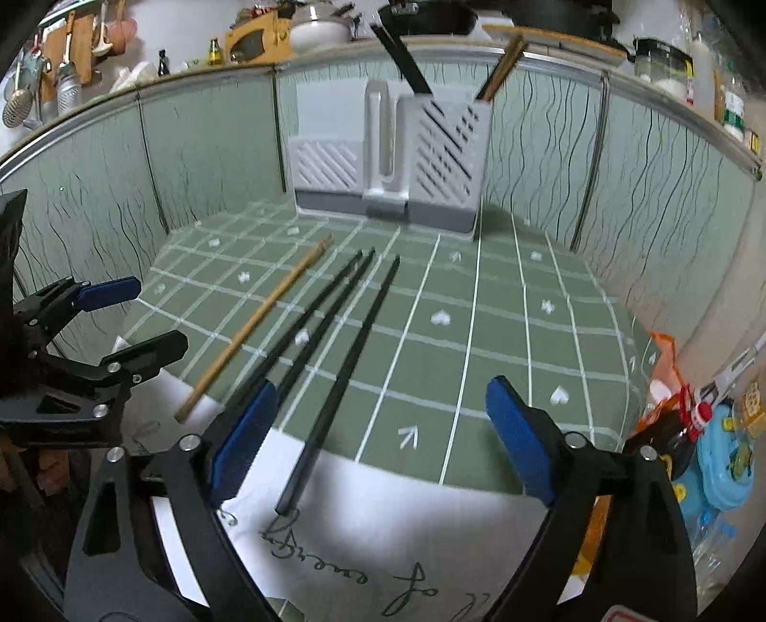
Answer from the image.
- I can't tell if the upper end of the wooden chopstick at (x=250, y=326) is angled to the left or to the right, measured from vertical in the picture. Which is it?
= to the right
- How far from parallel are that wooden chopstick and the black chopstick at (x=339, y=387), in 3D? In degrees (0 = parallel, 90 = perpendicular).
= 4°
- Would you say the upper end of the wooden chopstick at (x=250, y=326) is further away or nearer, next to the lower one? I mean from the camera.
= further away
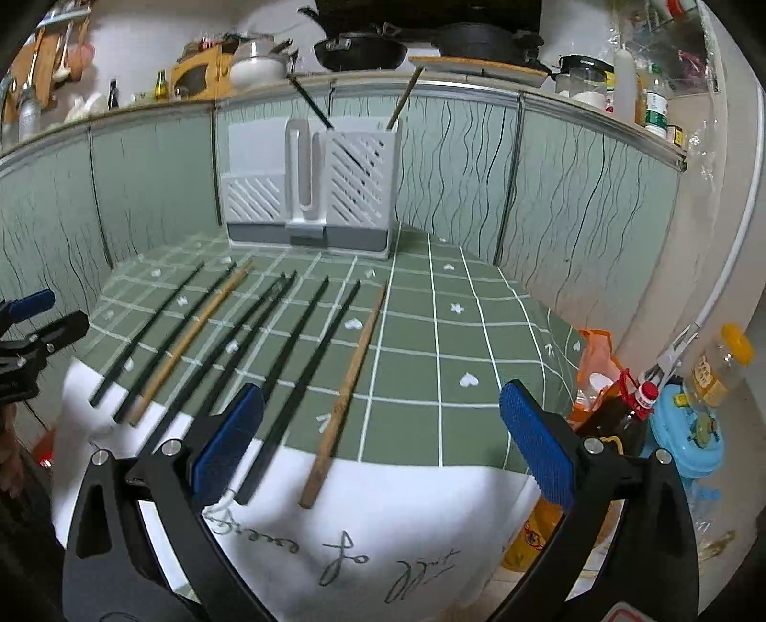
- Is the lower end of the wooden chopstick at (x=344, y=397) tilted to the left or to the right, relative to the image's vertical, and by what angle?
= to the left by 19°
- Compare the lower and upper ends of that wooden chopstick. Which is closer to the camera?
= the lower end
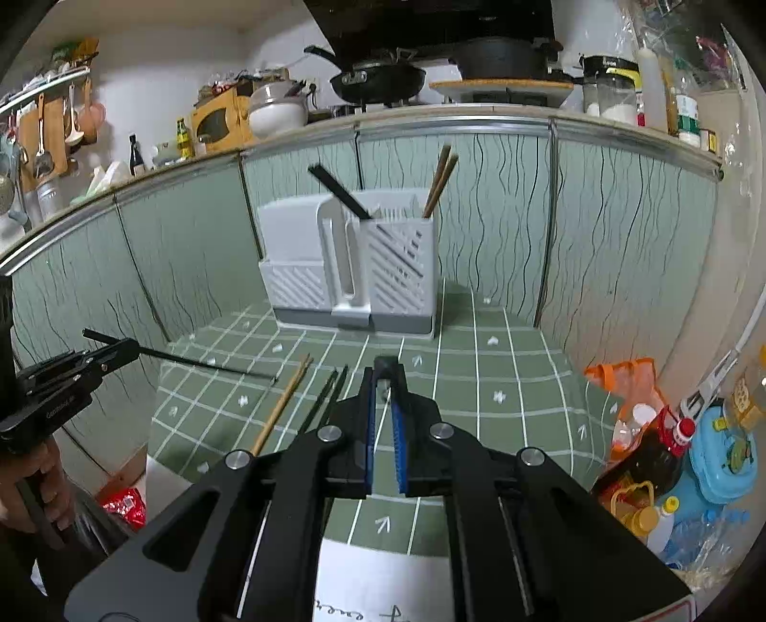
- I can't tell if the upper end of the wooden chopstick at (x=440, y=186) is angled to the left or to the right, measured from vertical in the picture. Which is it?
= to the right
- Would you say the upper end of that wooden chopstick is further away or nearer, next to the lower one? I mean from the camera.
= nearer
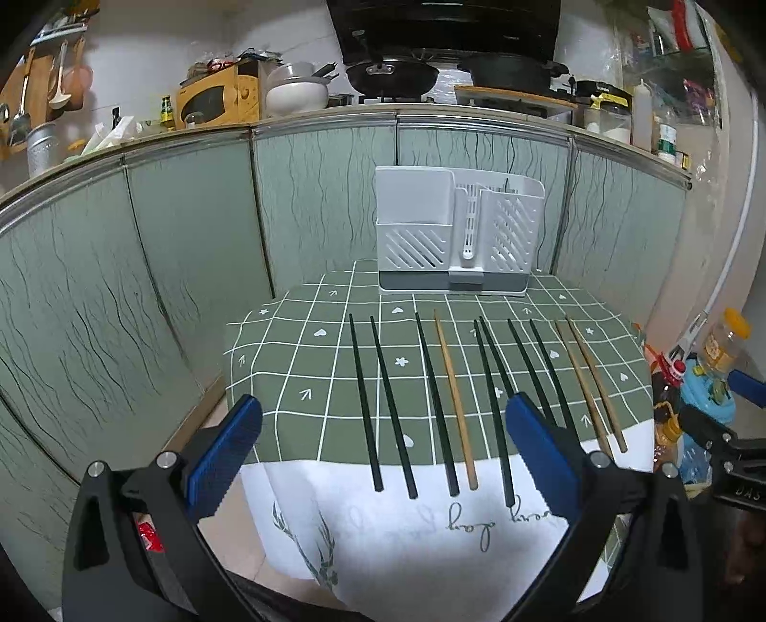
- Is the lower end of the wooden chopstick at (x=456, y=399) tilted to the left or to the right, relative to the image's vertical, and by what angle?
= to the right by 12°
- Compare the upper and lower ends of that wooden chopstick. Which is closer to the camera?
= the lower end
